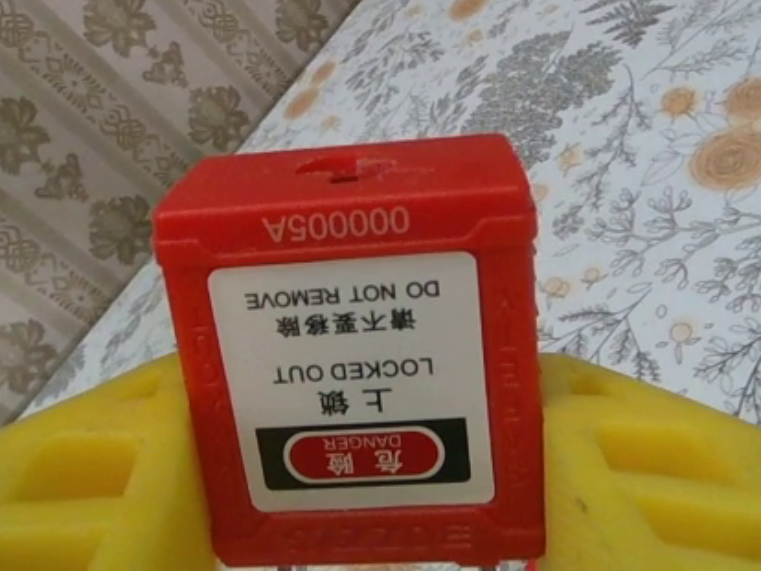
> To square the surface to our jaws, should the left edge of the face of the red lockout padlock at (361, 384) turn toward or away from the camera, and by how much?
Turn it 3 degrees toward the camera.
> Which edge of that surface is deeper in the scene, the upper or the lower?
Lower.
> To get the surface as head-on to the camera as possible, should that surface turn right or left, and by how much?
Turn it 4 degrees right.
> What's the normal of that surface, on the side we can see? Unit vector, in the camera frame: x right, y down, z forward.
[-0.03, 0.43, -0.90]
